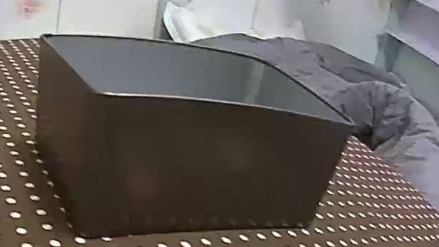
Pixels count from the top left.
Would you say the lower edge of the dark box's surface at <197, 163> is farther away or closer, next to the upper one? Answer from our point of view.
farther away
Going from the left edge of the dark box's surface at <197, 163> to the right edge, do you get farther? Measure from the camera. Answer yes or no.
yes
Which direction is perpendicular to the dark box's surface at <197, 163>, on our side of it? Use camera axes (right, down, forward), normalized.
x=0.49, y=0.44, z=-0.75
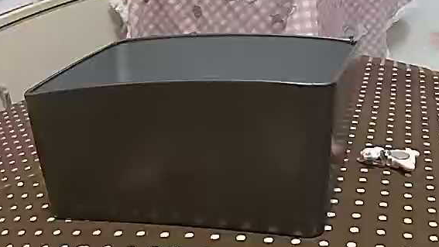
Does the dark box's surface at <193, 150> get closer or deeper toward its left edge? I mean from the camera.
deeper
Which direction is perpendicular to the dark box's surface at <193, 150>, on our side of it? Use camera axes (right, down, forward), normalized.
x=-0.32, y=0.37, z=-0.87
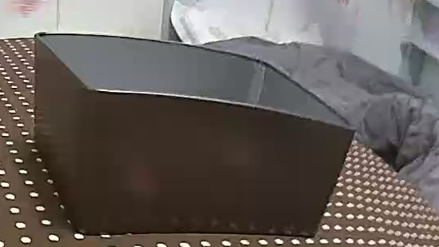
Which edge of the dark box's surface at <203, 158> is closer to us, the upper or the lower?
the upper edge
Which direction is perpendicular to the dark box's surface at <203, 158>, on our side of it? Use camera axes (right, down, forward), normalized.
x=0.47, y=0.42, z=-0.78
